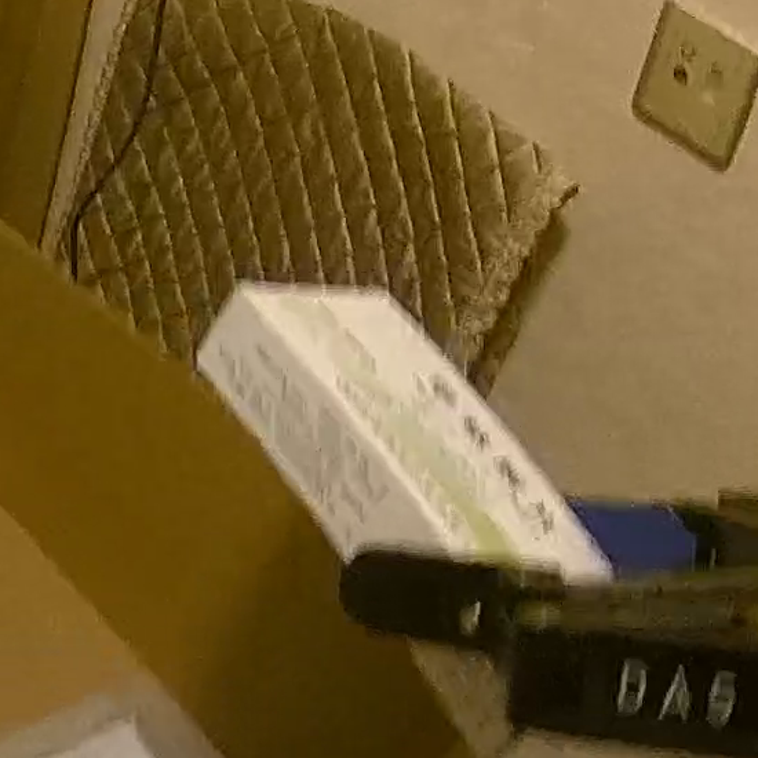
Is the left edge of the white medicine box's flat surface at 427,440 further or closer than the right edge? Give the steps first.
Normal (right, down, forward): x=0.57, y=-0.71, z=-0.41
Result: closer
